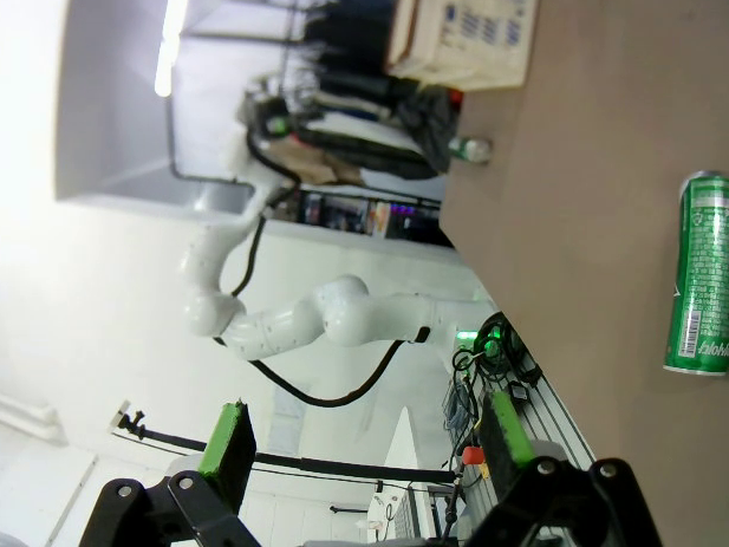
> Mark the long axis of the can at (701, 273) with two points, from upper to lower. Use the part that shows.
(695, 172) and (694, 374)
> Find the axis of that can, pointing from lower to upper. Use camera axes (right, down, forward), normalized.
x=0.12, y=-0.99, z=0.12
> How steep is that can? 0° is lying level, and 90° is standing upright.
1°.
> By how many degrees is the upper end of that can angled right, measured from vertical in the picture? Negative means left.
0
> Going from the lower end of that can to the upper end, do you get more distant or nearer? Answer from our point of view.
More distant.
